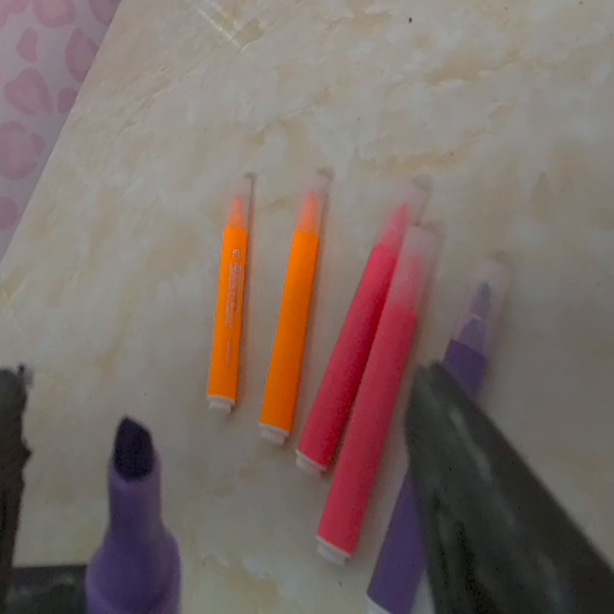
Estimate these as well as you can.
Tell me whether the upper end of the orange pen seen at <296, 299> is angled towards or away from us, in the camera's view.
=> Away from us.
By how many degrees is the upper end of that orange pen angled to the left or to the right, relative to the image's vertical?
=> 10 deg to the right.
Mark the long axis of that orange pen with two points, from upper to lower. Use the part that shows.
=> <318, 171> and <272, 443>
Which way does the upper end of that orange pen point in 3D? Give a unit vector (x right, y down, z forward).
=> (0.19, -0.93, 0.32)
